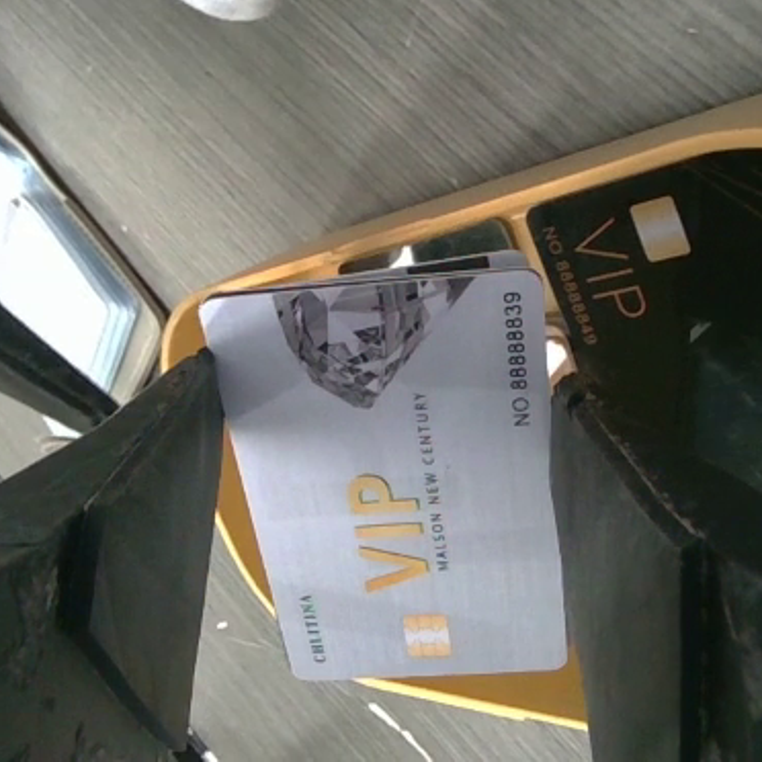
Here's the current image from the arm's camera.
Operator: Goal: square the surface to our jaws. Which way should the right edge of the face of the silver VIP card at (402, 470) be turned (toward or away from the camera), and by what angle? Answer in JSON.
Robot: {"turn": "away", "degrees": 3}
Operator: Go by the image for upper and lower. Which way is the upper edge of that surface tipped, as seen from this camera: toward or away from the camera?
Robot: Toward
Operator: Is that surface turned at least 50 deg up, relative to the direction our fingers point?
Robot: No
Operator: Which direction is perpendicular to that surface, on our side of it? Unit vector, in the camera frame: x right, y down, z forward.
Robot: (-0.08, 0.51, -0.85)
